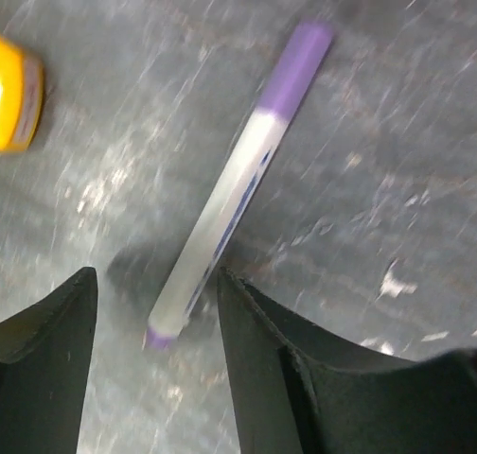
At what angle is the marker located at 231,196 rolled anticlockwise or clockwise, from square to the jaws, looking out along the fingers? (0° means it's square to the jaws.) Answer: Clockwise by 29°
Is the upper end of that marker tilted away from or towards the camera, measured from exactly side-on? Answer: Towards
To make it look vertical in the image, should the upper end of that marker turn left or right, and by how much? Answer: Turn it left by 27°
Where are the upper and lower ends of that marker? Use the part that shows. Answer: 321,23 and 151,349
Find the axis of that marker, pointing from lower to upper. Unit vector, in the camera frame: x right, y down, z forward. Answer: (0.46, -0.87, -0.17)
